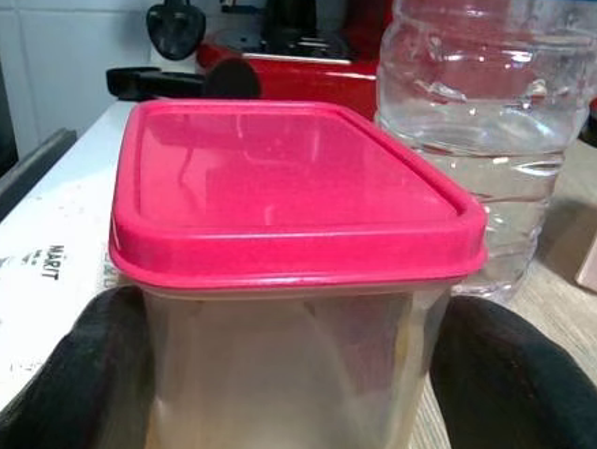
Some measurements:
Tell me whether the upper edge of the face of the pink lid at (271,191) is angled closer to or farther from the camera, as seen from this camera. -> Farther.
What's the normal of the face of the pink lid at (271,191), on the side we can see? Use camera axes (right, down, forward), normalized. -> [0.07, -0.92, -0.37]
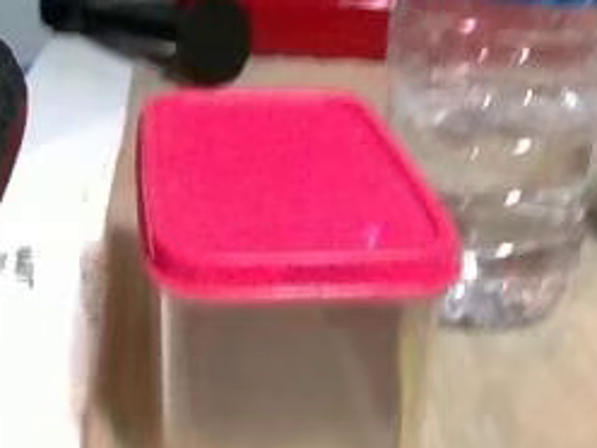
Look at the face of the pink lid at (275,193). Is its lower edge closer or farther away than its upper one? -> Closer.
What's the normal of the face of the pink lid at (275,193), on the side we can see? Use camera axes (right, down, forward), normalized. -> [0.05, -0.85, -0.53]
